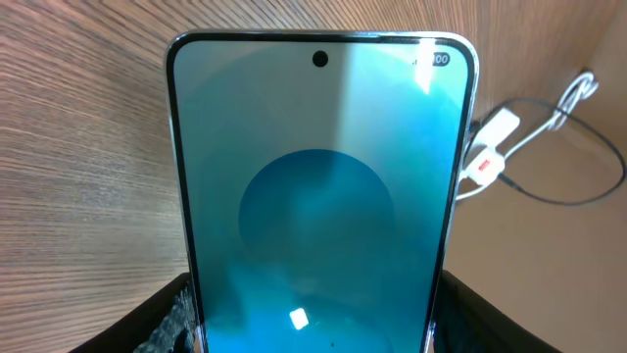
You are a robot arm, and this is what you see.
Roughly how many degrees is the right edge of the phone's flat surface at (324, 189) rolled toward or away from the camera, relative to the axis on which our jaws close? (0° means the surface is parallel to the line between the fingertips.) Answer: 0°
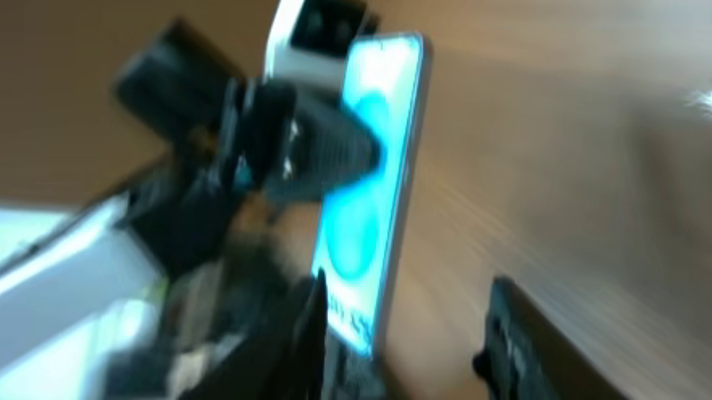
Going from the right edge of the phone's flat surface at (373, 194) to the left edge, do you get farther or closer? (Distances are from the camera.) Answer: farther
